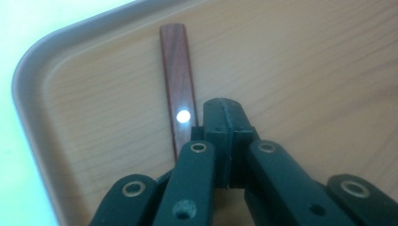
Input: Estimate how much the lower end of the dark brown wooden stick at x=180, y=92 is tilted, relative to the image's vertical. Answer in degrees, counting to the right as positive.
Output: 5
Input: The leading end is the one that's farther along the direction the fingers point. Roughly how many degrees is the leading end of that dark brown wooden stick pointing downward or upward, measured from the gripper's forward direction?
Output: Up by 56 degrees.
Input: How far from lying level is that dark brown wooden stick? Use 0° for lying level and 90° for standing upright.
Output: 5 degrees.
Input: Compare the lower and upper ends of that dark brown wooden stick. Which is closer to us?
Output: Lower.
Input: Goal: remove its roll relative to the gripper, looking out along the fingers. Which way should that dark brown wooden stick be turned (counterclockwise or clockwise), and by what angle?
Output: Turn it CW by 7 degrees.
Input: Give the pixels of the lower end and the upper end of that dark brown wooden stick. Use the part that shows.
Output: x=185, y=157 and x=174, y=23
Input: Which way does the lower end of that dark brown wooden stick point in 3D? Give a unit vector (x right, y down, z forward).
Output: (0.10, 0.96, -0.26)
